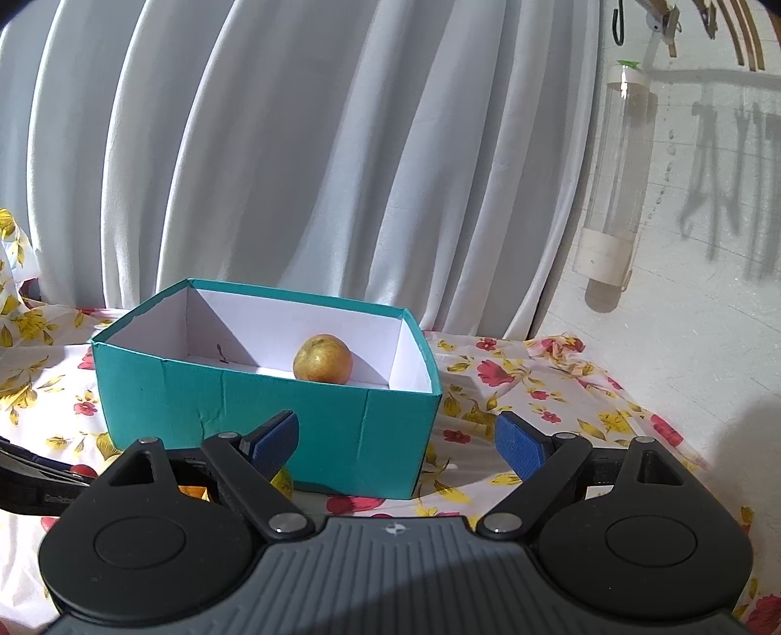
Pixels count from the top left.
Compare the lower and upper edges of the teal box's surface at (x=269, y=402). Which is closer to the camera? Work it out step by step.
Normal (right, down, forward): [0.09, 0.34, -0.94]
Result: Upper
